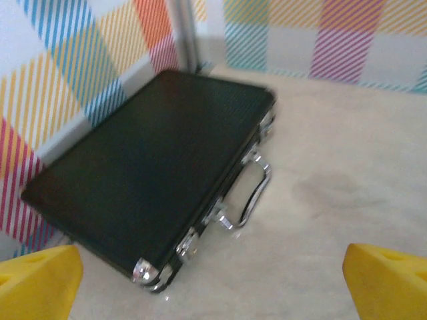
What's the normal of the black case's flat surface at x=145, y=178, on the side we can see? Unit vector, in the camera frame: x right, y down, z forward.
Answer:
[-0.11, -0.66, -0.75]
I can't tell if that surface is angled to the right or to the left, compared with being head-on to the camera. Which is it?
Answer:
Left
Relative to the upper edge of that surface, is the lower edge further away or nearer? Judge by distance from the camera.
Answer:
Nearer
